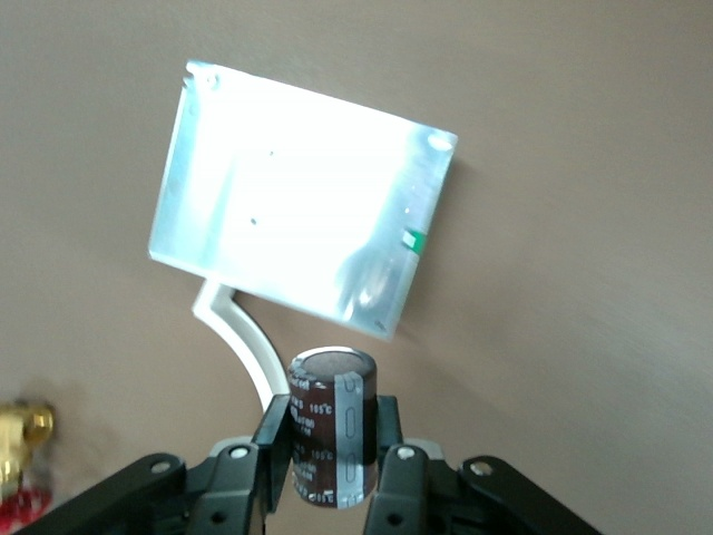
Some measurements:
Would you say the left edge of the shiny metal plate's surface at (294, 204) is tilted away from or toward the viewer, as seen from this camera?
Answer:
Away
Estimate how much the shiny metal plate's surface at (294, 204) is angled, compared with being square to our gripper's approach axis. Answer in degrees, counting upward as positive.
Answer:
-3
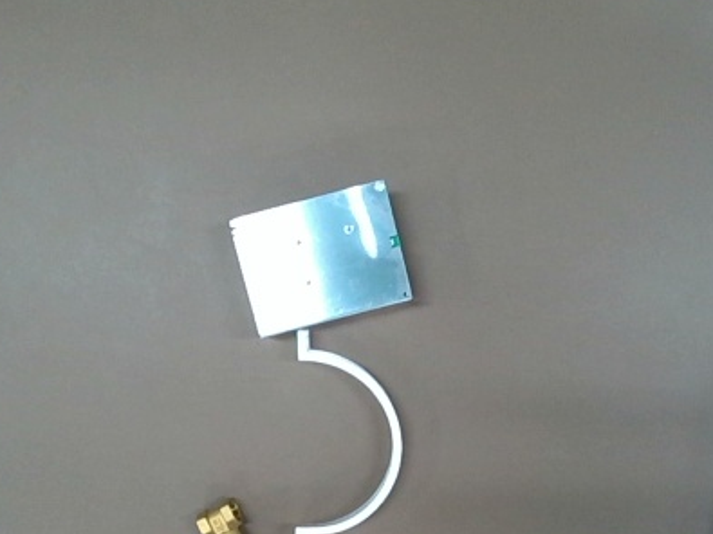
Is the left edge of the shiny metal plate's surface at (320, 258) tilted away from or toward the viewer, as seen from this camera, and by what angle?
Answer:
4 degrees away
